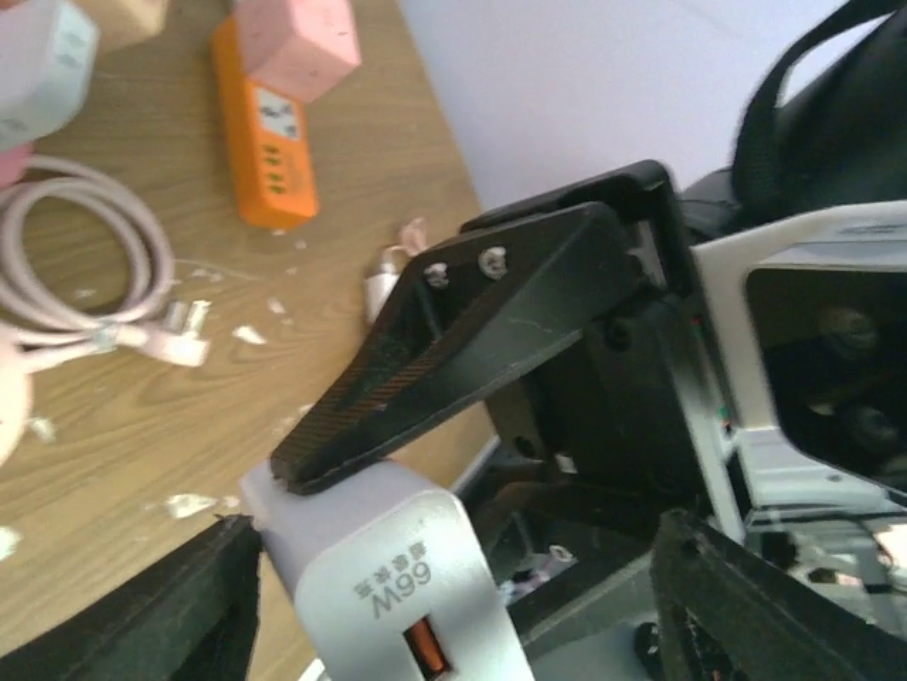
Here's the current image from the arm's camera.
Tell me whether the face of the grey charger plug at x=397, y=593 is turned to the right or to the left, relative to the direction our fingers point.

Right

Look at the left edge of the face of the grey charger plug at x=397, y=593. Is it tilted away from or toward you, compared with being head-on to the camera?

Toward

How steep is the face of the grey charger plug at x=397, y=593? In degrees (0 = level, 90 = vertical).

32°

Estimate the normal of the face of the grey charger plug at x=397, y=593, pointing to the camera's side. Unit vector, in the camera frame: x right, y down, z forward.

[0.49, 0.05, -0.87]

